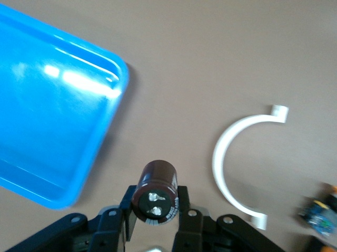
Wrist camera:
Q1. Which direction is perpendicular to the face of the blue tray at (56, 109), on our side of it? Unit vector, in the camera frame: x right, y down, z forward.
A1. x=-0.04, y=0.00, z=-1.00

